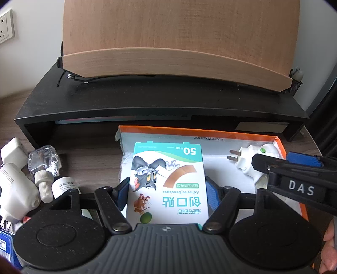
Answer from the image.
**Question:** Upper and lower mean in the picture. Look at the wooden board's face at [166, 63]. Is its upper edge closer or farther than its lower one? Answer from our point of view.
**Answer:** Closer

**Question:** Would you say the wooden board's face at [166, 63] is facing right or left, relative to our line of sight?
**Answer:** Right

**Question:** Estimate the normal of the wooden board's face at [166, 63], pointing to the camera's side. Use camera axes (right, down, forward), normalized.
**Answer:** x=0.17, y=0.58, z=-0.80

